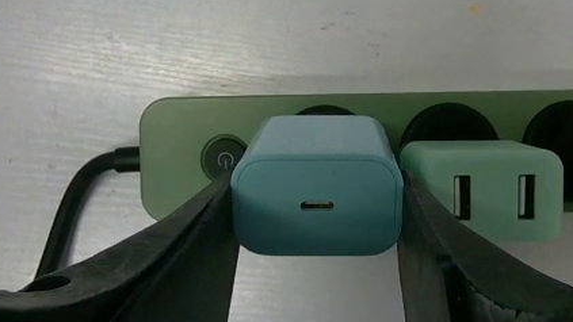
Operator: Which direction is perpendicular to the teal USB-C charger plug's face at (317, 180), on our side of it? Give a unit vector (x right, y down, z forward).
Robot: [-0.13, 0.19, -0.97]
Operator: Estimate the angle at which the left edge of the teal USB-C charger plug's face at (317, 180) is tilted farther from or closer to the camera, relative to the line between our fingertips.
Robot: farther by 1 degree
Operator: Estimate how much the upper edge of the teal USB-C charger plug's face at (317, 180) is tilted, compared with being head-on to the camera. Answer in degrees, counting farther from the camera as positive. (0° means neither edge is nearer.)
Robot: -13
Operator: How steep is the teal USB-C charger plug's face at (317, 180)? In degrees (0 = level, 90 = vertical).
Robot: 8 degrees
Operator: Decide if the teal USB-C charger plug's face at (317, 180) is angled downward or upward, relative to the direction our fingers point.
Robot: up
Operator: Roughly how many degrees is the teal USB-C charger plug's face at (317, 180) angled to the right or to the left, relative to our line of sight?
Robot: left by 4 degrees
